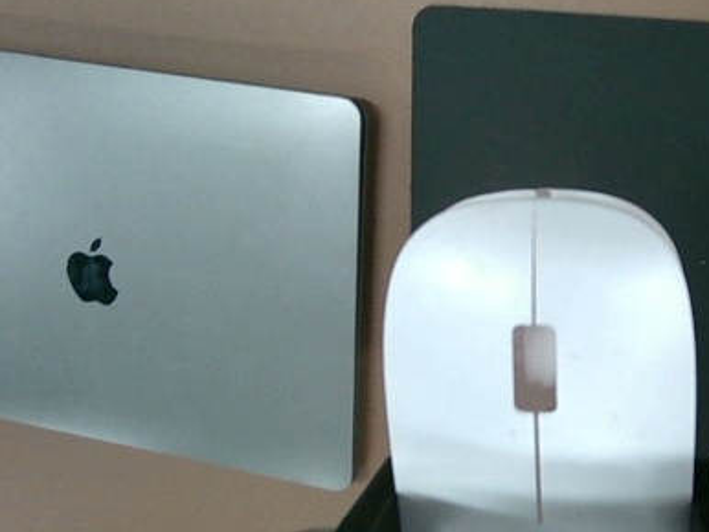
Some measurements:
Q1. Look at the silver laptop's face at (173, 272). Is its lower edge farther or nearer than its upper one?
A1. farther

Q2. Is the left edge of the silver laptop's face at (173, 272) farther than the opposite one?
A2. yes

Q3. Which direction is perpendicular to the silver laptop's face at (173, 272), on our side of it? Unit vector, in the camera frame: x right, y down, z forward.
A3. (-0.46, 0.26, -0.85)

